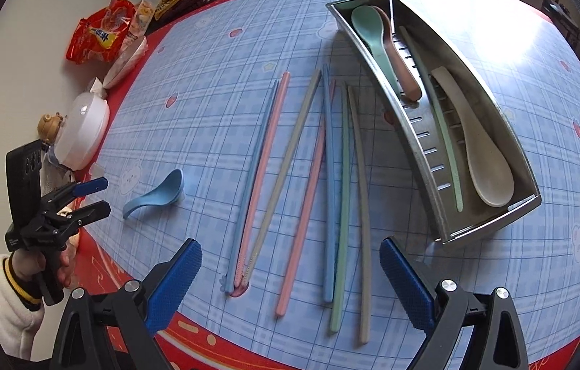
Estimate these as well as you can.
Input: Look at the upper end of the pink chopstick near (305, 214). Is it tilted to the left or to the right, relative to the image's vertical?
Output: Right
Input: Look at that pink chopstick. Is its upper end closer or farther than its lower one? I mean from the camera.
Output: Farther
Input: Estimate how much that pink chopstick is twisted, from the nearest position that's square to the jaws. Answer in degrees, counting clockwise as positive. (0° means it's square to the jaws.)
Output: 15
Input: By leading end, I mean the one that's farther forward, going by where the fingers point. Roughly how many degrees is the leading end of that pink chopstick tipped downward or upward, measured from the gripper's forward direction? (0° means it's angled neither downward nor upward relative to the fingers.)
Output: Up by 59 degrees
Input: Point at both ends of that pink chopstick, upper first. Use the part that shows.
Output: (327, 109) and (279, 316)
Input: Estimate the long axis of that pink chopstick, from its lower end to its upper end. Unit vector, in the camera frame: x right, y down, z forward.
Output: x=0.23, y=-0.95, z=0.23
